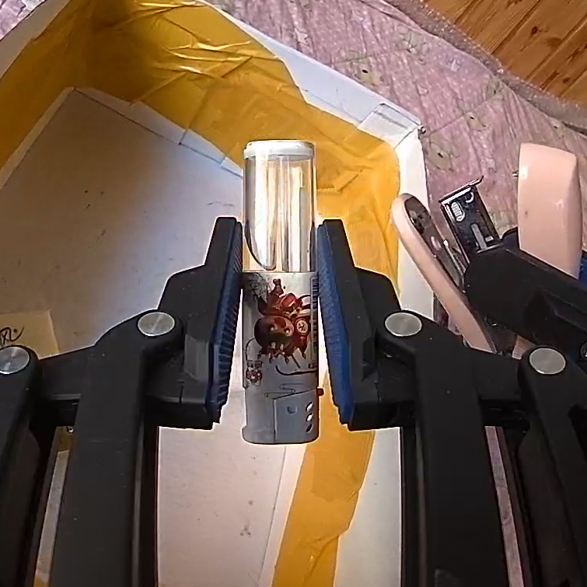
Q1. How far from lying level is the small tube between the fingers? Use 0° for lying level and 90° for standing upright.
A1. 23°

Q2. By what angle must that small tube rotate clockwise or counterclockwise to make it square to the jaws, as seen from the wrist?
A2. Turn it 1° clockwise

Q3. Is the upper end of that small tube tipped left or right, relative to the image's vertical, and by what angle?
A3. 1° left

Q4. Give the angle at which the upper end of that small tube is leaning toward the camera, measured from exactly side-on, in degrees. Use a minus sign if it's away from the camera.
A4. 5

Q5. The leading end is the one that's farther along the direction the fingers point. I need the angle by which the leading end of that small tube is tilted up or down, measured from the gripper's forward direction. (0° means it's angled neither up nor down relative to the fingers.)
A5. 57° up

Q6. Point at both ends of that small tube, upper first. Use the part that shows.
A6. x=279, y=140 and x=282, y=443

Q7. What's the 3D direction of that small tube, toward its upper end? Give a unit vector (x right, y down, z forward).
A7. (-0.01, -1.00, -0.07)

